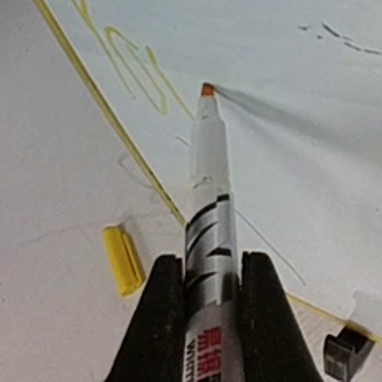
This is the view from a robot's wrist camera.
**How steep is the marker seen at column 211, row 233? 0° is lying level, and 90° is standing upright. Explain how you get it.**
Ends: upper column 209, row 84; lower column 213, row 381
Axis, lower to upper (right, down, forward): [0.02, -0.73, 0.68]
Up: [-0.48, -0.24, -0.84]
Result: 24°

